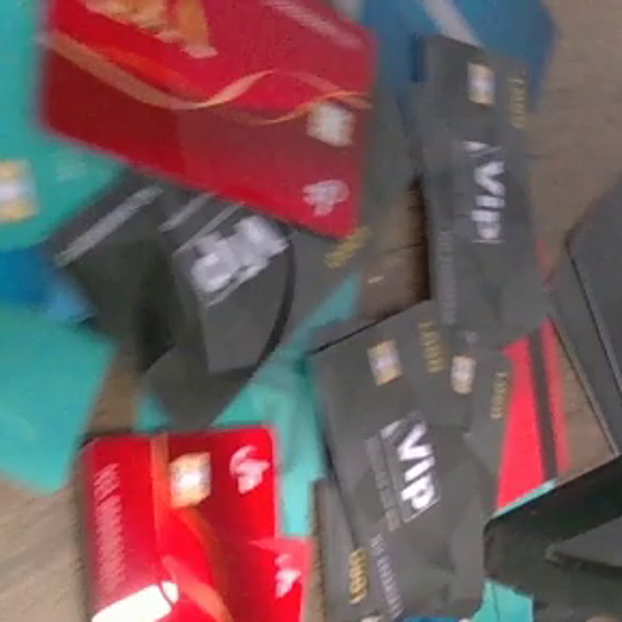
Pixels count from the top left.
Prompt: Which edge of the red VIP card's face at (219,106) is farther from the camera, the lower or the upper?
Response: Upper

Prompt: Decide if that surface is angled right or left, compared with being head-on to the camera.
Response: Right

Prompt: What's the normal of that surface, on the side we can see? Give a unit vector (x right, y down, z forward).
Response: x=0.63, y=-0.08, z=-0.78

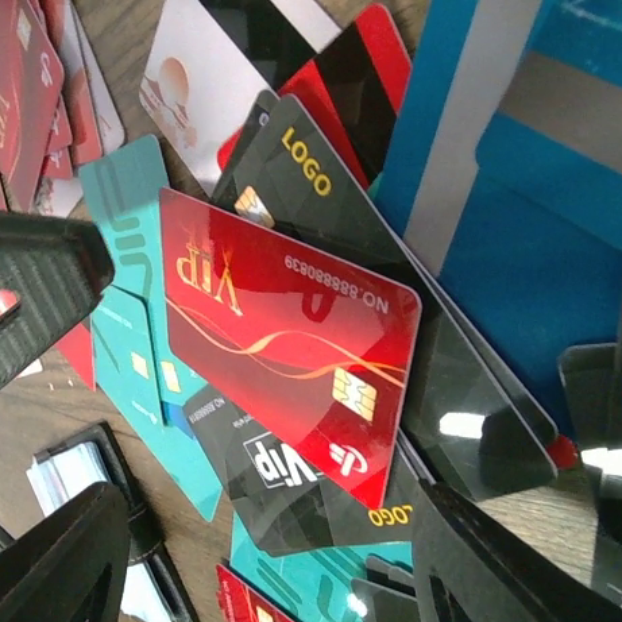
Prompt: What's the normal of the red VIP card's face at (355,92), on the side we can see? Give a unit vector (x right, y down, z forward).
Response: x=-0.67, y=0.26, z=-0.70

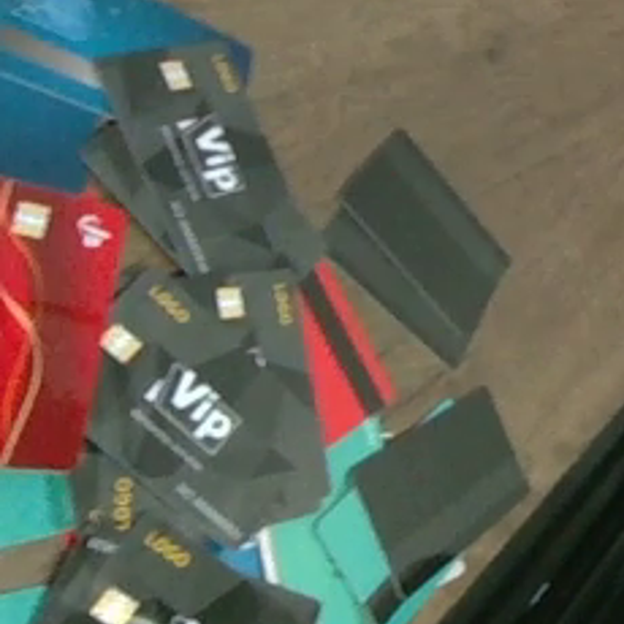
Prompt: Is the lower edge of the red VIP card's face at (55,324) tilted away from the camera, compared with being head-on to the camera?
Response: Nope

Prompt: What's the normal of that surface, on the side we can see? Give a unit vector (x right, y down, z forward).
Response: x=0.60, y=-0.26, z=-0.75

